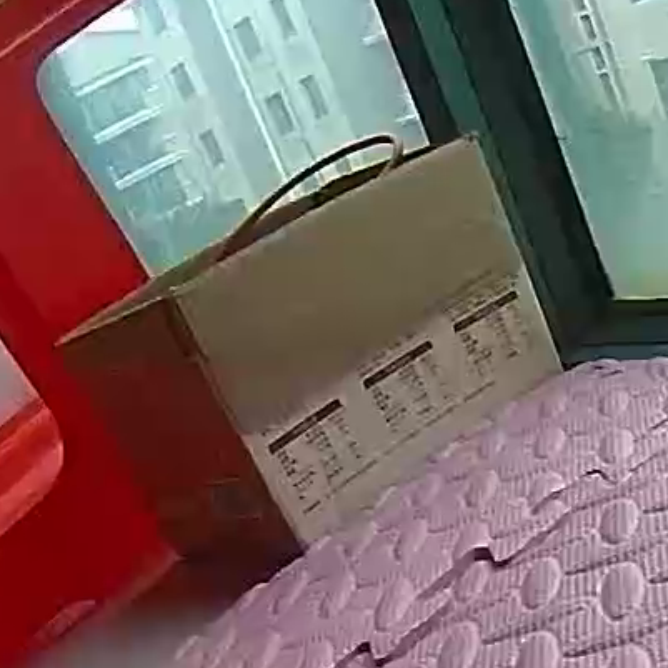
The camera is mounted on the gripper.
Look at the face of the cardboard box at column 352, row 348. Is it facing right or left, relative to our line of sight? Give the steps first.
Normal (right, down, forward): (0.51, -0.07, -0.86)
Result: Right

